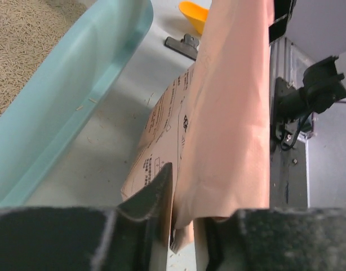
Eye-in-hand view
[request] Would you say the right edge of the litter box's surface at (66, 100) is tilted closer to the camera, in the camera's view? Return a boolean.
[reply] false
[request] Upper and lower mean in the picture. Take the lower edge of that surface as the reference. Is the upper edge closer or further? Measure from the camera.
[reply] closer
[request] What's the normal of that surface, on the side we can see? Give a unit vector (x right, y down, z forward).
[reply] x=0.93, y=0.37, z=-0.06
